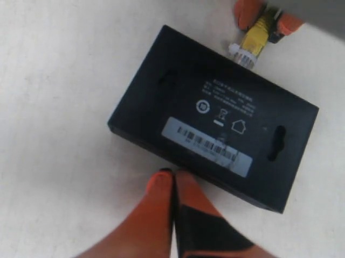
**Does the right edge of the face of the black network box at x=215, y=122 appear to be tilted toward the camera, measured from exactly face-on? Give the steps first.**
Normal (right, down, forward): [0.13, -0.15, -0.98]
Result: Nope

